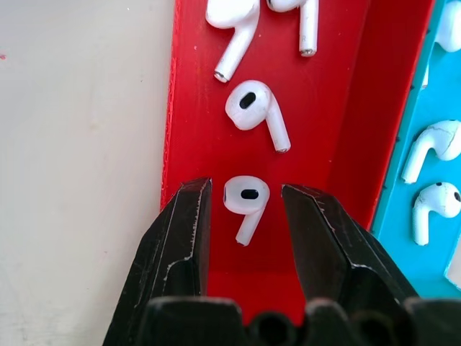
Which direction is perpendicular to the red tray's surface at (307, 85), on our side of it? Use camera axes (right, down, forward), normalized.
[0.14, 0.26, -0.95]
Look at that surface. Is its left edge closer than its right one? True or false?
True
